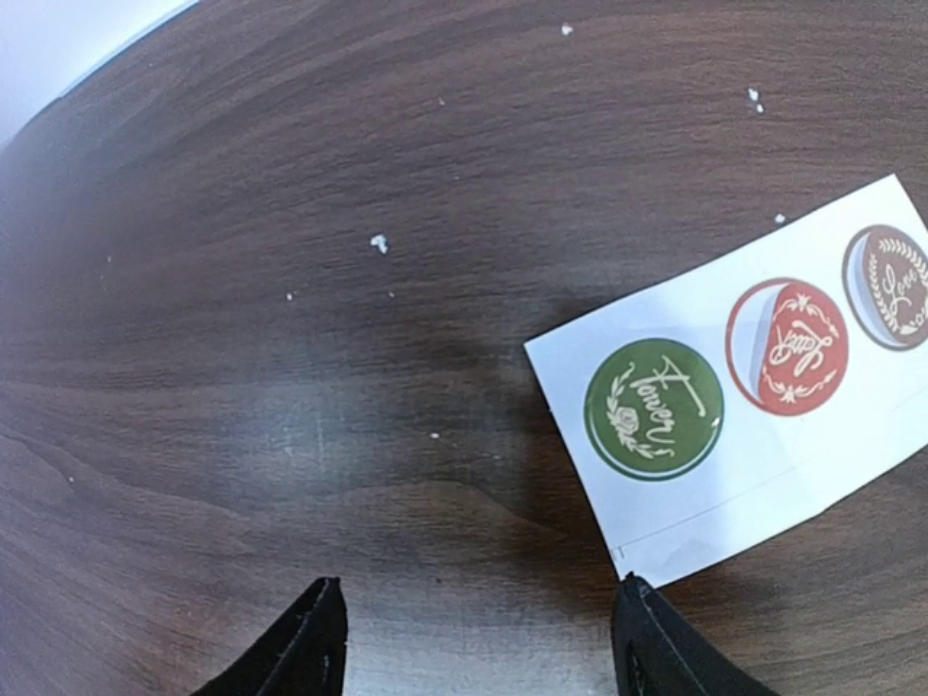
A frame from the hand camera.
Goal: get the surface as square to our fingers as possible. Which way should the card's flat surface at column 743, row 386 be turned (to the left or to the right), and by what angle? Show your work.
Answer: Normal (right, down, forward): [-0.28, -0.12, -0.95]
Fingers: [0.02, -0.41, 0.91]
Result: Turn it 17° right.
